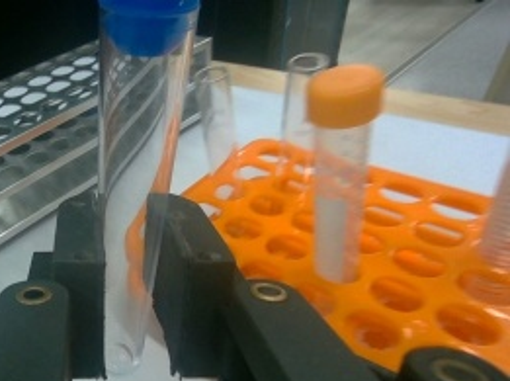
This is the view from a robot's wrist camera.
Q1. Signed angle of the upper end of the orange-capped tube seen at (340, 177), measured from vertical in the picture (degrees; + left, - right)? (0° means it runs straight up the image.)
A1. -3

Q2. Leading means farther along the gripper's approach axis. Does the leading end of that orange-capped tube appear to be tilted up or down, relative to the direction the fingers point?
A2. down

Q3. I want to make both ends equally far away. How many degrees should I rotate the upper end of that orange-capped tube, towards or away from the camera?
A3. turn it away from the camera by 40°

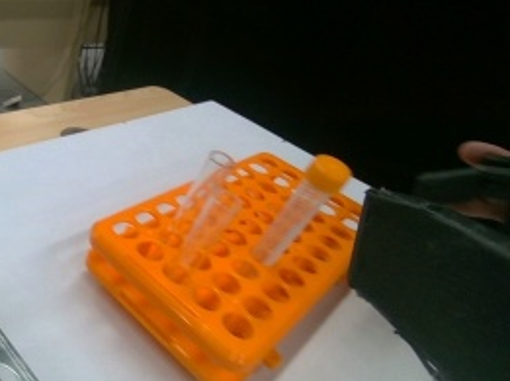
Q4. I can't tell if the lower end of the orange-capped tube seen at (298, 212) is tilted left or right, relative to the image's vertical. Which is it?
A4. left

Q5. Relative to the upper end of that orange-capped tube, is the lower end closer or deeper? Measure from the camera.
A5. deeper

